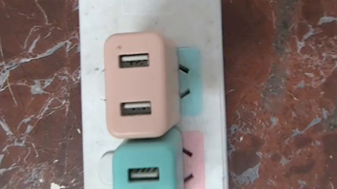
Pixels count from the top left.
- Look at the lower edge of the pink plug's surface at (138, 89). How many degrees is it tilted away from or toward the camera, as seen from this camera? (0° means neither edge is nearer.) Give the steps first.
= Normal (right, down, forward): x=-0.14, y=0.06, z=-0.99
Result: 3 degrees away
